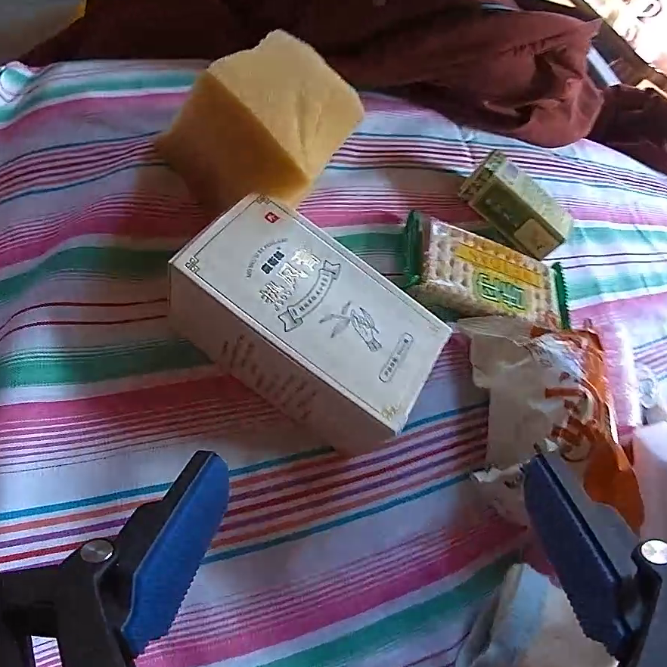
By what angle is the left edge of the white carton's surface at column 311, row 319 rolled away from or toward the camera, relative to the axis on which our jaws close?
23 degrees toward the camera

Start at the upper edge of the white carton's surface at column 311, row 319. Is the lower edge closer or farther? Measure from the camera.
closer

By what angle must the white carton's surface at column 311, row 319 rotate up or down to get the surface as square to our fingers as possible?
turn it 40 degrees down

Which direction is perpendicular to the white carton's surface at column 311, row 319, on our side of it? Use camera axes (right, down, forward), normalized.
[0.33, -0.37, -0.87]

